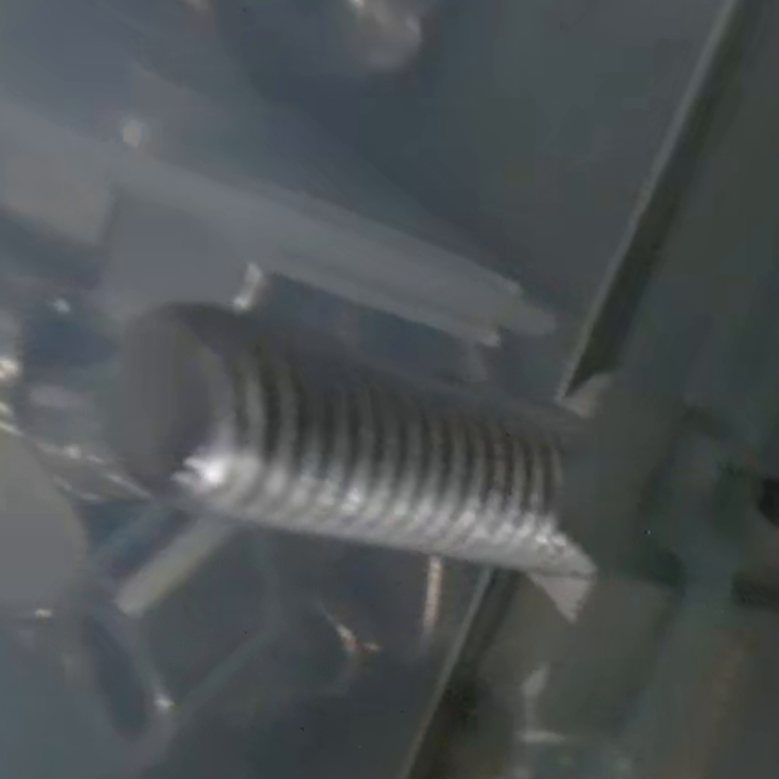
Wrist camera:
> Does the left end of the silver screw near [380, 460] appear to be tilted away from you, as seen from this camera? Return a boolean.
False
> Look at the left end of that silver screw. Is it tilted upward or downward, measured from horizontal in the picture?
Up
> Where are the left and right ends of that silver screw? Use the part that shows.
[114, 389] and [601, 519]
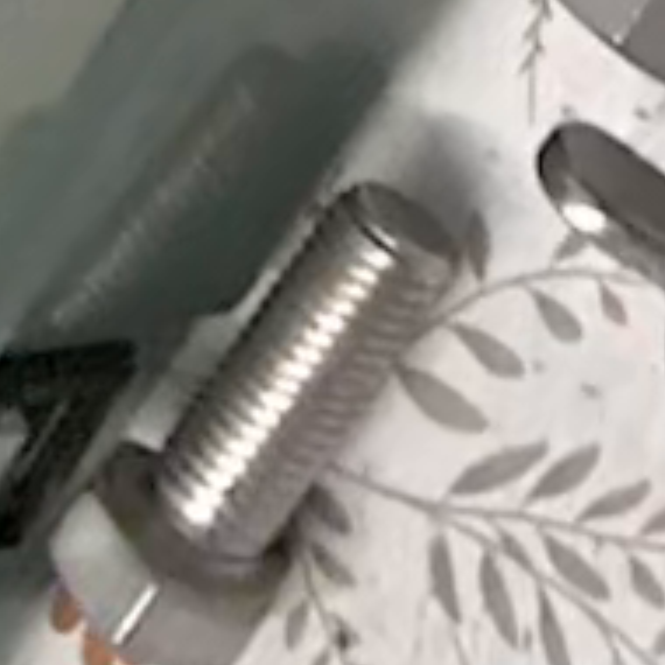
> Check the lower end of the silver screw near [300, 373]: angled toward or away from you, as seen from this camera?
Away
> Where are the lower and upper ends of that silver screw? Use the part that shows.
[178, 562] and [417, 194]
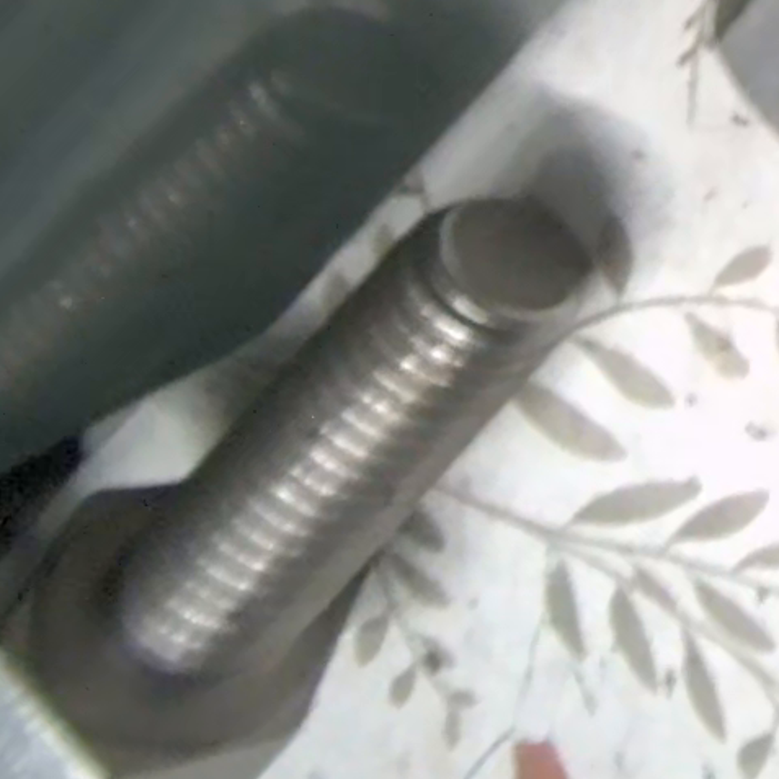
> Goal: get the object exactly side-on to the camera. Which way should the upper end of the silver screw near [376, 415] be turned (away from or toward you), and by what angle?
Turn it away from me by 39°
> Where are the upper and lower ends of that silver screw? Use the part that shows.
[551, 217] and [151, 671]
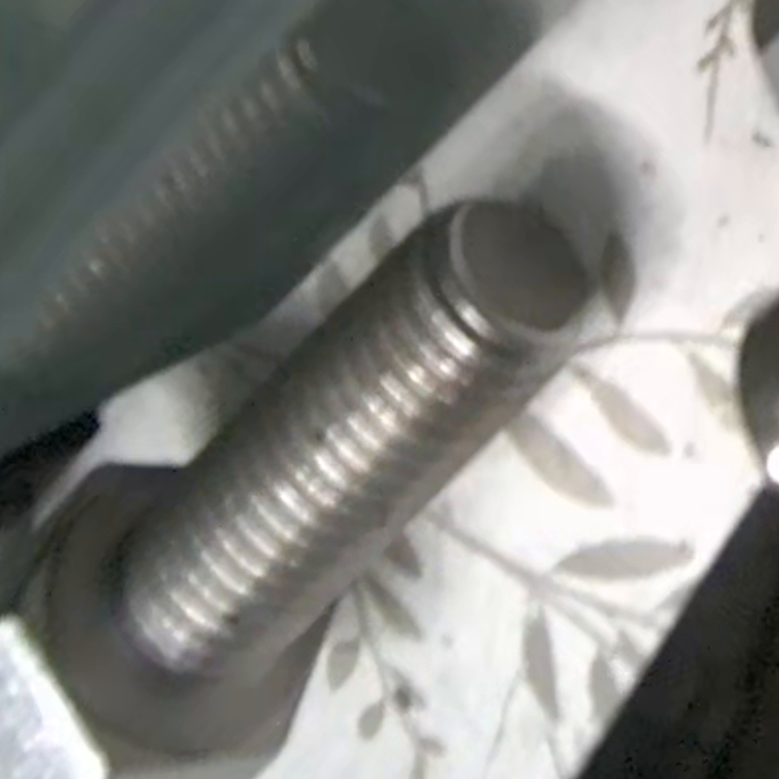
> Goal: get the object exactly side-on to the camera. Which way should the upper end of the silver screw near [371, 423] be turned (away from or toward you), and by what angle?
Turn it away from me by 38°
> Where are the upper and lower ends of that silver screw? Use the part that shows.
[551, 226] and [152, 663]
